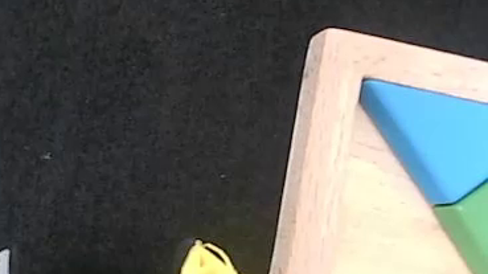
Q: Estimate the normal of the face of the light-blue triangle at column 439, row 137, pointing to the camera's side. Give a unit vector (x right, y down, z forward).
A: (0.32, -0.17, -0.93)
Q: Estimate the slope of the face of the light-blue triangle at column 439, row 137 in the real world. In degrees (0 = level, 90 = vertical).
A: 4 degrees
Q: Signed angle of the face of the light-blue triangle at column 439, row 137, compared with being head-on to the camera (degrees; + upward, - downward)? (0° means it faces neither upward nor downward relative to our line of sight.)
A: 11
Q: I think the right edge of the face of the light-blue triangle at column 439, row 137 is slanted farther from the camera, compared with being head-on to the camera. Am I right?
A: yes
